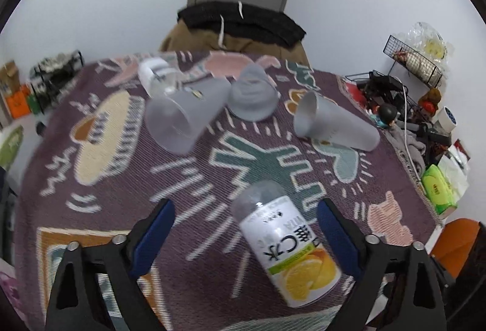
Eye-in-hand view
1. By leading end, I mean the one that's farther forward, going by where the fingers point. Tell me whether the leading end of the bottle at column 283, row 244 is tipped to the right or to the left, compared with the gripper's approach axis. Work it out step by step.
Ends: upper column 247, row 187; lower column 320, row 298
Axis, lower to upper (right, down, forward): x=-0.48, y=-0.75, z=0.45
Fingers: x=0.00, y=-0.36, z=0.93
Result: left
